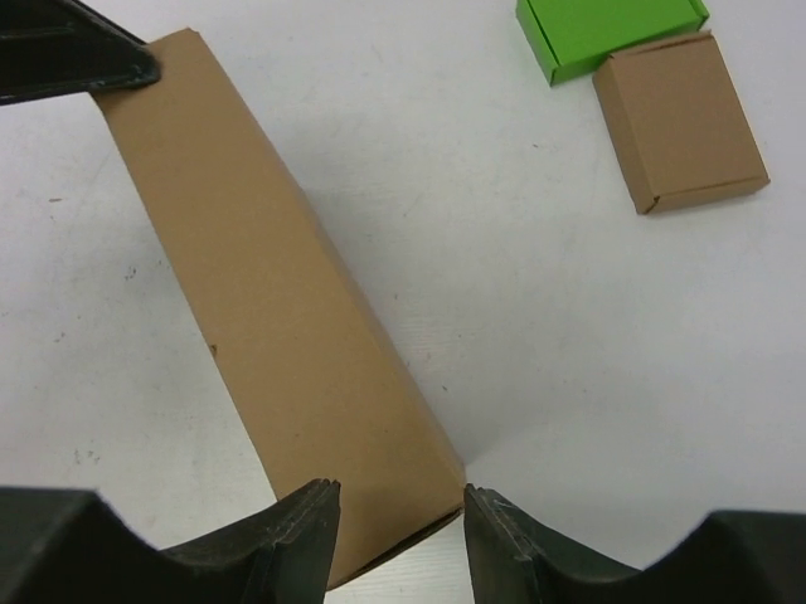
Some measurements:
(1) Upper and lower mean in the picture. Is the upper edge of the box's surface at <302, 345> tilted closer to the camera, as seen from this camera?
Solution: no
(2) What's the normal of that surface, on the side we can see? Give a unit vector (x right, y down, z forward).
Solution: [-0.06, -0.25, -0.97]
